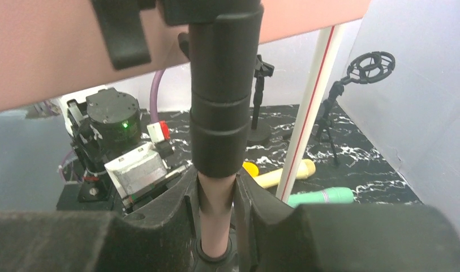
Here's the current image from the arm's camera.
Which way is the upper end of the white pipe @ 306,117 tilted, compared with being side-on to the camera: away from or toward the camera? toward
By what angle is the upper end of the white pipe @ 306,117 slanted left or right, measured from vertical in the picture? right by 17 deg
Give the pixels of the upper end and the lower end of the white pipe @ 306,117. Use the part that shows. 335,23 and 280,200
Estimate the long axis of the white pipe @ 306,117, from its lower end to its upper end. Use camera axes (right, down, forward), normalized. (0.04, -0.75, -0.66)
